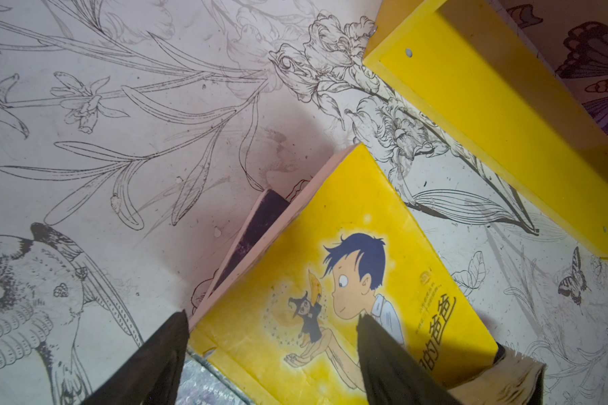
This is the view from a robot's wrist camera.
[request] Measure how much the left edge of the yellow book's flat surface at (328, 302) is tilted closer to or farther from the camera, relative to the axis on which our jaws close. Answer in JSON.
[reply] {"direction": "closer", "degrees": 17}
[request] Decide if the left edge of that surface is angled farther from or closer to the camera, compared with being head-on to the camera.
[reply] Closer
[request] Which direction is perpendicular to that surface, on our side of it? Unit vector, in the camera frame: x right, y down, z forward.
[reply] x=0.44, y=0.01, z=-0.90
